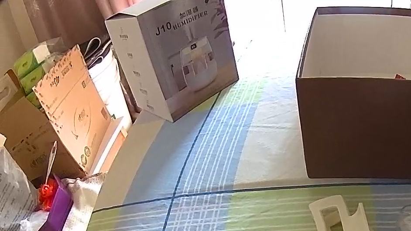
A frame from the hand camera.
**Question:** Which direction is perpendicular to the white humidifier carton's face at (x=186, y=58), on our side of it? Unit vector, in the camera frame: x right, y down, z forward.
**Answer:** (0.58, 0.28, -0.77)

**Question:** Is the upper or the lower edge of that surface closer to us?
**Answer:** the upper edge

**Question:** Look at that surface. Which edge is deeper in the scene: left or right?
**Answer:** the right edge

